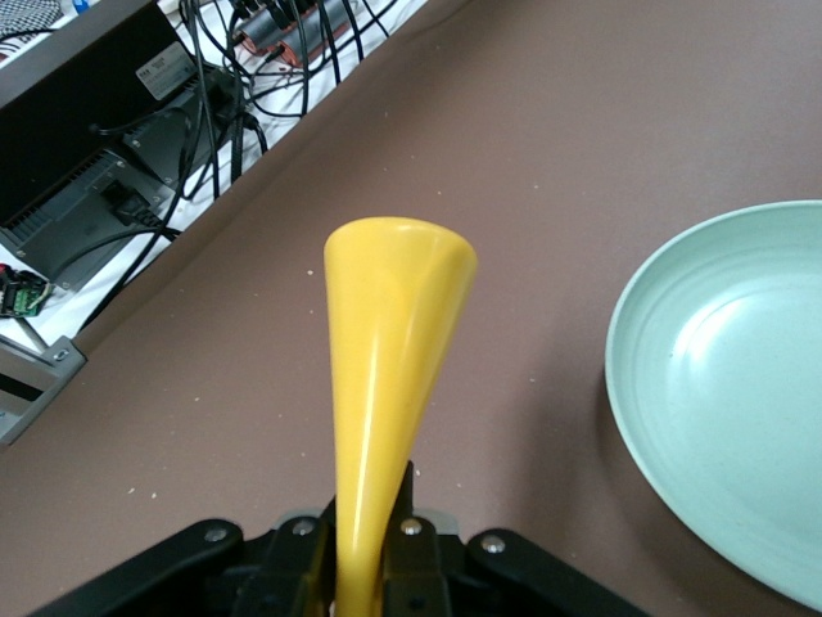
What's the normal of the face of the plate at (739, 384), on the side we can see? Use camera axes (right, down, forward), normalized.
[-0.26, -0.52, -0.82]
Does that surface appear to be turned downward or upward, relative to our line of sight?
Up
